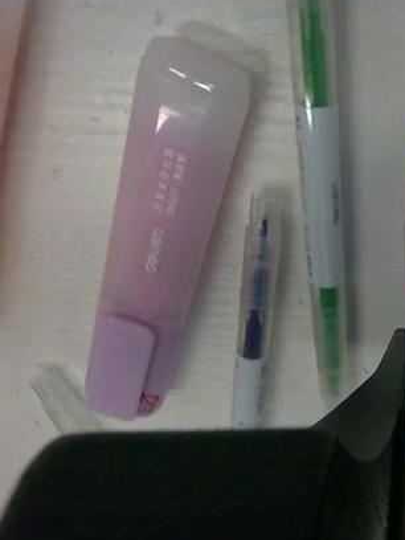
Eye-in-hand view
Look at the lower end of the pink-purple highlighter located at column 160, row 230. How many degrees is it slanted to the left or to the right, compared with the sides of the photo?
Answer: 13 degrees to the left
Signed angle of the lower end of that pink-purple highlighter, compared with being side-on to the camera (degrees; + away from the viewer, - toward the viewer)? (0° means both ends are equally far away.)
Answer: 34
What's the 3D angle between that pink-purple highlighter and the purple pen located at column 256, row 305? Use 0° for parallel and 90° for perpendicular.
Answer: 11 degrees
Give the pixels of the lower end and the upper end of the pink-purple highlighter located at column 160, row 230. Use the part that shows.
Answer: column 116, row 419 and column 205, row 46
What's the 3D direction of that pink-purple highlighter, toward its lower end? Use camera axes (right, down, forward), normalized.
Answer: x=-0.21, y=0.81, z=0.55
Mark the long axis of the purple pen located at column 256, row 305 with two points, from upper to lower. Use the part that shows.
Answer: column 269, row 186 and column 243, row 428
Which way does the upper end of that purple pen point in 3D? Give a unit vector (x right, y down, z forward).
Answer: x=0.04, y=-0.86, z=-0.51
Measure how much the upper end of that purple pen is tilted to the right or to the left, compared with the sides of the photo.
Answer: 6 degrees to the right
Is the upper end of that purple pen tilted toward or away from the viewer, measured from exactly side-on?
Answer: Toward the viewer
